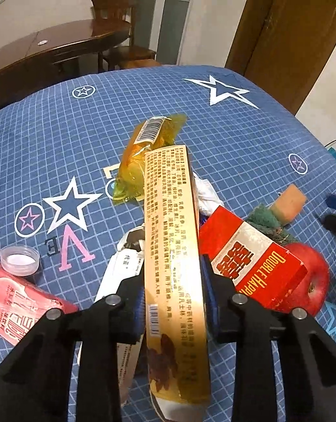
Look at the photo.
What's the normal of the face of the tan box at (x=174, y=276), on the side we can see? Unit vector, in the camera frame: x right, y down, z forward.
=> (-0.26, -0.44, -0.86)
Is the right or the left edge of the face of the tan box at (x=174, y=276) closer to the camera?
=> Right.
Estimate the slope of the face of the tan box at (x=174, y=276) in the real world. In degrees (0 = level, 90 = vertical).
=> 22 deg.
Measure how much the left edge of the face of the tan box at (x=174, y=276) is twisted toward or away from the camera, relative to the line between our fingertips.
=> 14 deg away.
